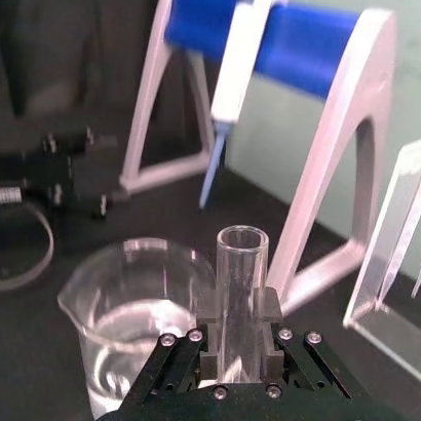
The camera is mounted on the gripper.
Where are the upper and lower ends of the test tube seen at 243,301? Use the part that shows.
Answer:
247,226 and 238,383
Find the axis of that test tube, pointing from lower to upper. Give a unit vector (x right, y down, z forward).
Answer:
[0.03, -0.96, -0.27]
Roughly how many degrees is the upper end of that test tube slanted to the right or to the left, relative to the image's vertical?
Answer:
to the right by 3°
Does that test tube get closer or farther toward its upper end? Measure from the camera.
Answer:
closer
